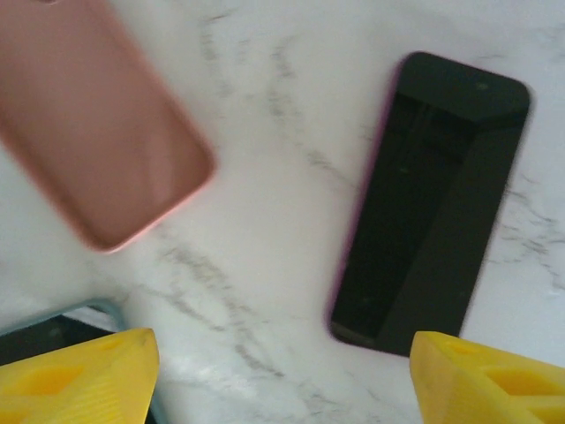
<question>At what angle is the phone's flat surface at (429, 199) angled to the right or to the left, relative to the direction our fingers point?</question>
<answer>to the right by 4 degrees</answer>
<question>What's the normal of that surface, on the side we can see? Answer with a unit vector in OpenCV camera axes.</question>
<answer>(0.06, 0.09, -0.99)</answer>
